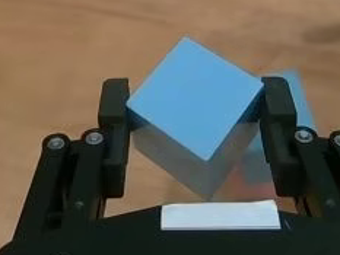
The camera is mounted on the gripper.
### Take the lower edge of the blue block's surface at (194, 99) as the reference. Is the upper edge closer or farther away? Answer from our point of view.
Farther away

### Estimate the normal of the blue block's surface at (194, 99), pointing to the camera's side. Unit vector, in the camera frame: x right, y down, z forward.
[-0.04, -0.41, -0.91]

